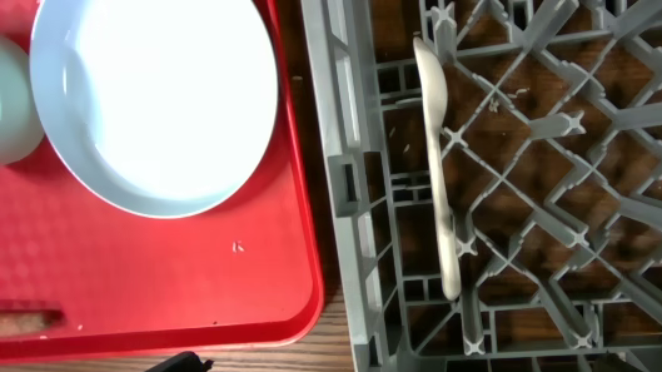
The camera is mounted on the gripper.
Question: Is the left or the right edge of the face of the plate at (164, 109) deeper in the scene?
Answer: the left edge

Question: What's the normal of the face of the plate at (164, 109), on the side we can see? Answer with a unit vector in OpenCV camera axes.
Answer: x=-0.32, y=0.09, z=-0.94

